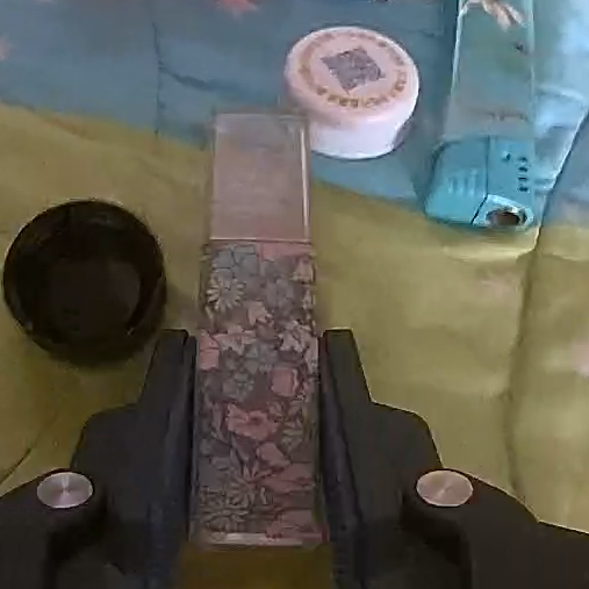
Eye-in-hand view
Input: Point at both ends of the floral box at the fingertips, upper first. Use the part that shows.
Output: (265, 112) and (248, 548)
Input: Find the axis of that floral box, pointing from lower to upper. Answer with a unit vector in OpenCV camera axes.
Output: x=0.01, y=-0.91, z=0.41
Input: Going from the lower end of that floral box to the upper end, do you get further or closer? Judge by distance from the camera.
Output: further
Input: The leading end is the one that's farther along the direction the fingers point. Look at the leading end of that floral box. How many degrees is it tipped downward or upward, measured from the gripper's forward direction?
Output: up by 41°
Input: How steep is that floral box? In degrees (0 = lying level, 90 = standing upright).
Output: 1°
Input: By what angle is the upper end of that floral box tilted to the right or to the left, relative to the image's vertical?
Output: right by 2°
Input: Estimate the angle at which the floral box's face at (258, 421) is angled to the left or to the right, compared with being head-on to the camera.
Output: left by 4°
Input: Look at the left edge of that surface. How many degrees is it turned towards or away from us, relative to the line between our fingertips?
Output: away by 3°
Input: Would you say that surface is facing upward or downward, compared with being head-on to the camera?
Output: up
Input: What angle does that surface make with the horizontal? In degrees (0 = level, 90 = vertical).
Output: 5°
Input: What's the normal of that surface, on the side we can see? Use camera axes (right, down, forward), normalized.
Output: x=-0.02, y=-0.38, z=-0.92
